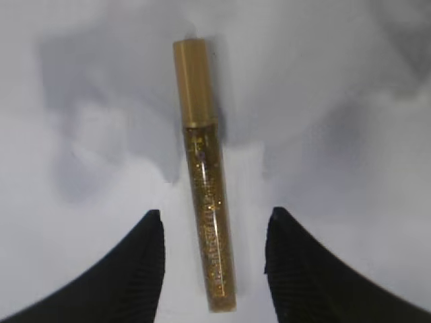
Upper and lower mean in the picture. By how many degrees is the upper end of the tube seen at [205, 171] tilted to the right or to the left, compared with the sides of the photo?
8° left
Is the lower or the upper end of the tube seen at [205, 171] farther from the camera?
lower
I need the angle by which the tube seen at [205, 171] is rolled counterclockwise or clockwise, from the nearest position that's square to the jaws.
7° CCW
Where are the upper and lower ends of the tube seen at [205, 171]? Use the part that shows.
[186, 39] and [225, 312]
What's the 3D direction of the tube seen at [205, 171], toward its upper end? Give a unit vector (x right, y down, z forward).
(-0.12, -0.93, -0.34)
